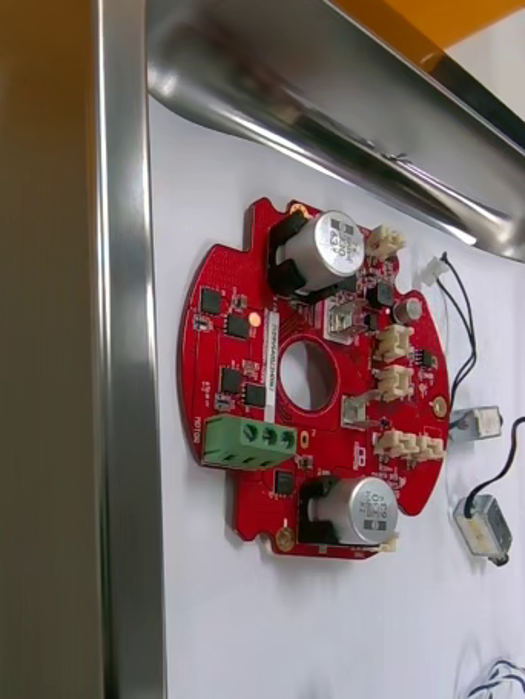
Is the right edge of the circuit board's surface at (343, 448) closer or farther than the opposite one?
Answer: farther
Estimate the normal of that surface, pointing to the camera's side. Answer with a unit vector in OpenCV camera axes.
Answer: x=0.57, y=-0.22, z=-0.79
